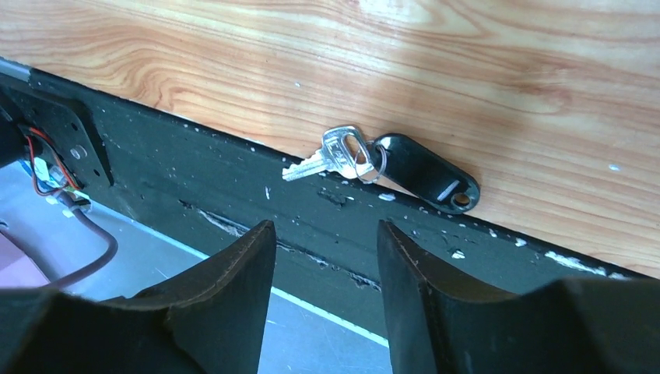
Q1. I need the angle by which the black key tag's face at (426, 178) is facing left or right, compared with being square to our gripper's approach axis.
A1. Left by 26 degrees.

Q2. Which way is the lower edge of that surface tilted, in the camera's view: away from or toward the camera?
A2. Away from the camera.

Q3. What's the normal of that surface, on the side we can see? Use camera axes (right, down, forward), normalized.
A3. (-0.42, 0.55, -0.72)

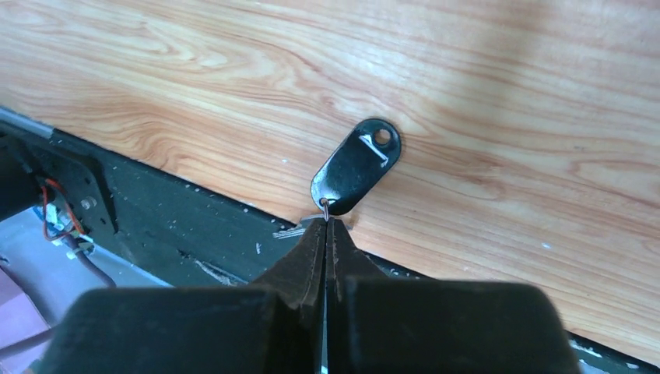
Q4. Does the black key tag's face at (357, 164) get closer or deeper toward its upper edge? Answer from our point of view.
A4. Closer.

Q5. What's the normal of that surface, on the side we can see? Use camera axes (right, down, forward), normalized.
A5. (-0.43, 0.43, -0.79)

